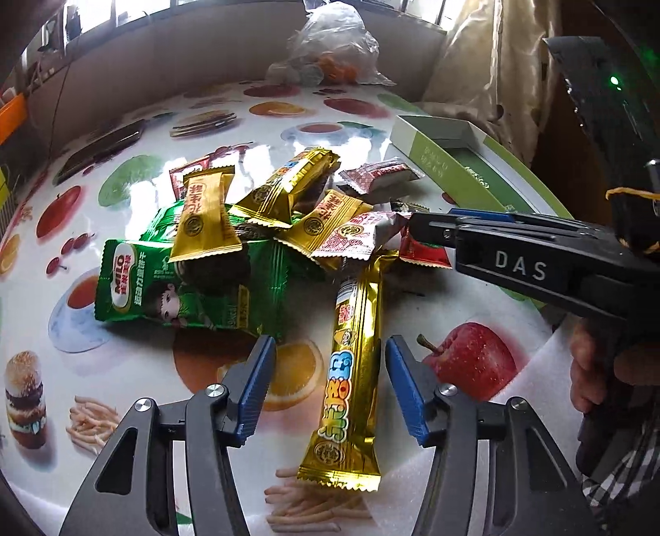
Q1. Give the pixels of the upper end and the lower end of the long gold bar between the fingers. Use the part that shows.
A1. (364, 254) and (335, 488)

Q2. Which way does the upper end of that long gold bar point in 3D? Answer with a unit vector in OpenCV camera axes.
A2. x=0.14, y=-0.84, z=0.52

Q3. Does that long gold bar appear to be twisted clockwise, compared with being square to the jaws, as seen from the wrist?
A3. yes

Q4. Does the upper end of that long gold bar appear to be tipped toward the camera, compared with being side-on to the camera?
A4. no

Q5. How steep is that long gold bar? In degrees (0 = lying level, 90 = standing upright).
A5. 4 degrees

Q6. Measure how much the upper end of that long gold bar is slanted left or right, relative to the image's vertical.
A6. 7 degrees right

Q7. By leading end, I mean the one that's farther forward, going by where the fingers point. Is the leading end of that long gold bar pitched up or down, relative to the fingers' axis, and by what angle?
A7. 45 degrees up

